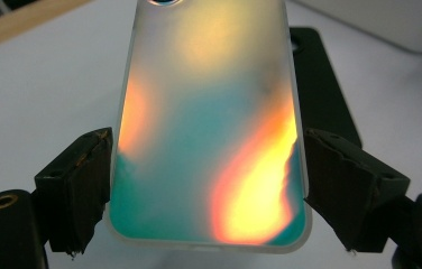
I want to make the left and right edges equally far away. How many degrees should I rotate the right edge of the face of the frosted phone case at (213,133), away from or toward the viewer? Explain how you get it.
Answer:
Normal (right, down, forward): [0.02, -0.31, -0.95]
Result: turn it 2° toward the viewer
